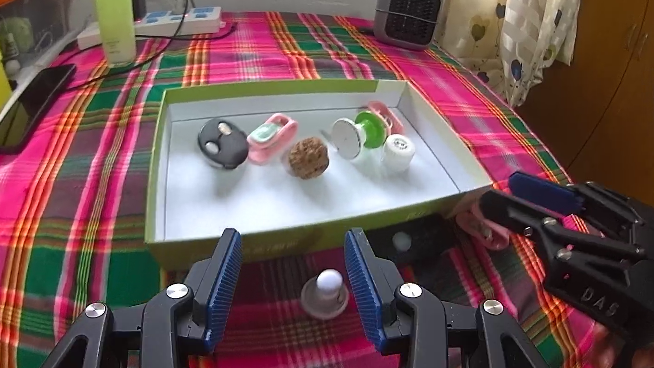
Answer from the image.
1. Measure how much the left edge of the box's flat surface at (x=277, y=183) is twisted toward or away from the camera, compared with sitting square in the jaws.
6° toward
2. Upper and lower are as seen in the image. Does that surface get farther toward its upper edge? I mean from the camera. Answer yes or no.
yes
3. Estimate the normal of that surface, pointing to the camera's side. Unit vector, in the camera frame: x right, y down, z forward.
x=0.20, y=-0.63, z=-0.75
